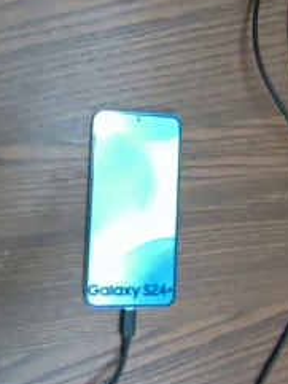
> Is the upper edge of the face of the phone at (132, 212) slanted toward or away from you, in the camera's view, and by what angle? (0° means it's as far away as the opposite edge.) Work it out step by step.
Normal (right, down, forward): (0.22, 0.08, -0.97)
Result: 7 degrees toward
